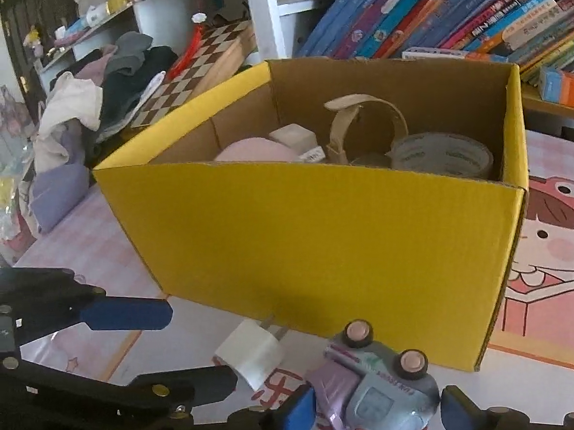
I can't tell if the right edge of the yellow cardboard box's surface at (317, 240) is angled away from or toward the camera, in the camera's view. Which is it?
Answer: toward the camera
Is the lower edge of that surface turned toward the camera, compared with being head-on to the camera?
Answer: no
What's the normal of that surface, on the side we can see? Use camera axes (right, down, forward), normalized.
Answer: [-0.46, 0.59, -0.66]
